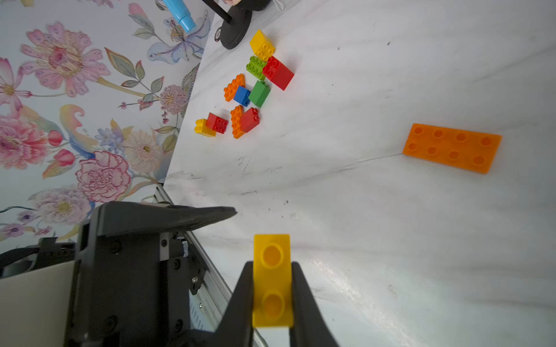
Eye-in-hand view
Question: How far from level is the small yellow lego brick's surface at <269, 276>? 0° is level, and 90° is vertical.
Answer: 38°.

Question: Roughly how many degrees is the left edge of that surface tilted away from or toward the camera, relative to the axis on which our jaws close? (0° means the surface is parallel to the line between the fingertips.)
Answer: Away by 4°.

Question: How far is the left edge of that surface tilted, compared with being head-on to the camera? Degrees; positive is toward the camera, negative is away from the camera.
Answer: -5

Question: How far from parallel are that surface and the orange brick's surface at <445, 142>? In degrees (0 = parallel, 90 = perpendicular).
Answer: 40°.

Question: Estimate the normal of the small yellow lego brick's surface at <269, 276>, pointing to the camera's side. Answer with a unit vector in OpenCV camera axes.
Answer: x=-0.04, y=-0.36, z=-0.93

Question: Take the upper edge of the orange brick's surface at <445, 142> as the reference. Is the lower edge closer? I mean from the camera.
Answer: Yes.

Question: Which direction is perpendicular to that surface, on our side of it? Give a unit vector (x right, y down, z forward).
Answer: x=-0.66, y=-0.12, z=-0.74

